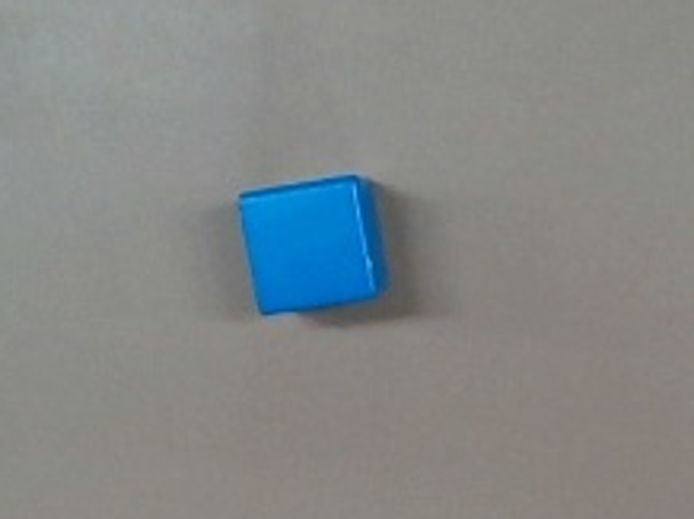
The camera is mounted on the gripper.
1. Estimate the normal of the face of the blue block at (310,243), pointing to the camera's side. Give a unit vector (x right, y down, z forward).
[-0.21, 0.02, -0.98]
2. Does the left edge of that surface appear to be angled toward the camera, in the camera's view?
no
